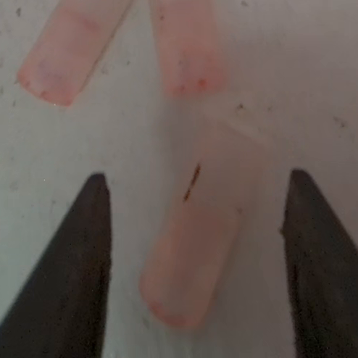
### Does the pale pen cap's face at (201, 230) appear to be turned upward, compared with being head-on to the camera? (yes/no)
No.

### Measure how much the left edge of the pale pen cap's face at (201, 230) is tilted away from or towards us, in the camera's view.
Away by 8°.

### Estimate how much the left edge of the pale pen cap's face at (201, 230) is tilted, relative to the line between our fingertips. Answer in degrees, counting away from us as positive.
10

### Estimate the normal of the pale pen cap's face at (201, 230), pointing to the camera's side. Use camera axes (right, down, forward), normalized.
x=-0.17, y=0.19, z=-0.97

